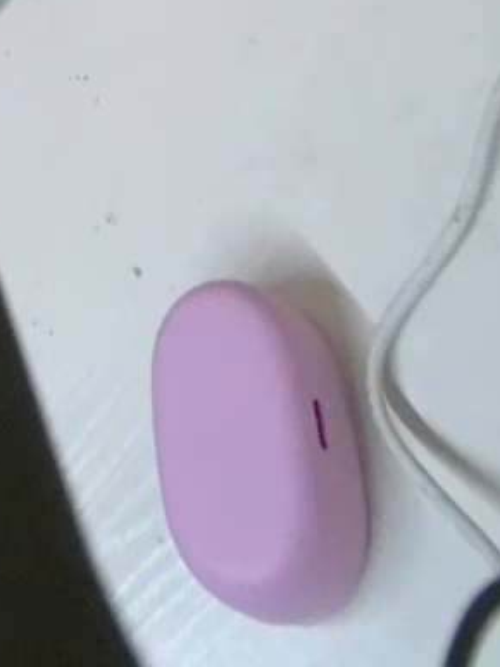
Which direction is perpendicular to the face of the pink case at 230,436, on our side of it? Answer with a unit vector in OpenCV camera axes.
[-0.48, -0.11, -0.87]
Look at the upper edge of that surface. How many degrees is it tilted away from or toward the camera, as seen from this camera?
4° away
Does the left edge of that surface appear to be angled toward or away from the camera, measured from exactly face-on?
away
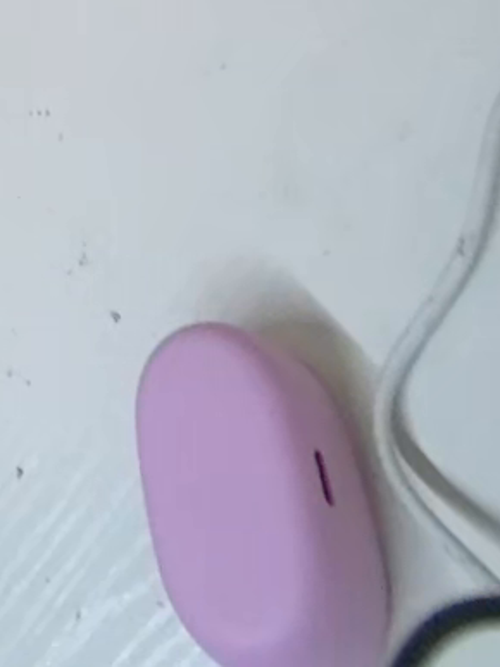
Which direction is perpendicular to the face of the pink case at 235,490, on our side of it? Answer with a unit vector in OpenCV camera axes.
[-0.50, -0.10, -0.86]
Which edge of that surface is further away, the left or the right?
left
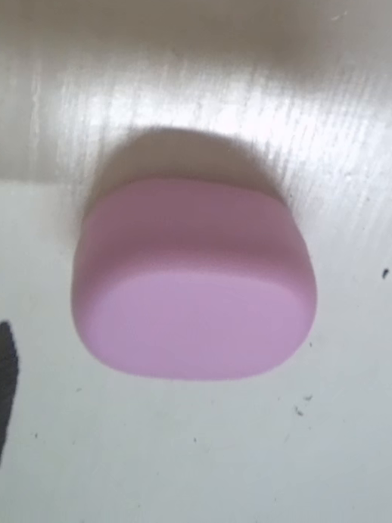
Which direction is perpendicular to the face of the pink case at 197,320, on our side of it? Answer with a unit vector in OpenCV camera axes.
[0.06, 0.67, -0.74]
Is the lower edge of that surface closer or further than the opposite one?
further
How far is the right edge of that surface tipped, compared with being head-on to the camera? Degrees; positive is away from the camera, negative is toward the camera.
6
